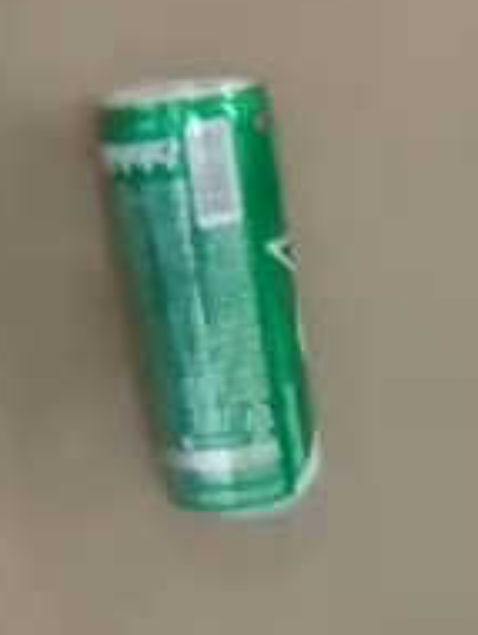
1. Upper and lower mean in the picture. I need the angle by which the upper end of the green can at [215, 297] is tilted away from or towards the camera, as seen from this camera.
13° towards
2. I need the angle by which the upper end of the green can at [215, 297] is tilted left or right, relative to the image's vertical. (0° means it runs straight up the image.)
10° left
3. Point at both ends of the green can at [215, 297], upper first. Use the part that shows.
[180, 79] and [253, 514]
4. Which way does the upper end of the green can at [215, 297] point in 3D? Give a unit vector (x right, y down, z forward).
x=-0.16, y=-0.96, z=-0.24
